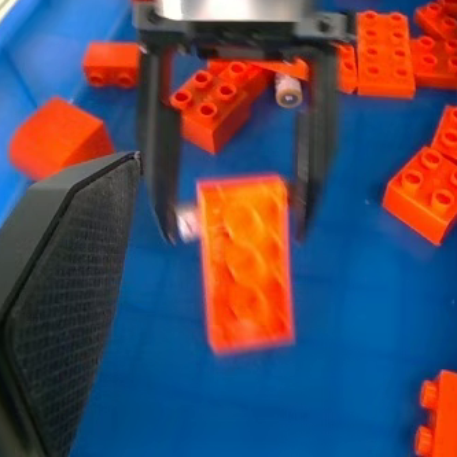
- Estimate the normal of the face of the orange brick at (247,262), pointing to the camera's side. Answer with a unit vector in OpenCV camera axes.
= (-0.02, 0.17, -0.99)
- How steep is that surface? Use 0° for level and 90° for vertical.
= 41°.
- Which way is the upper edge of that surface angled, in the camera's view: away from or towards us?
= Towards us.
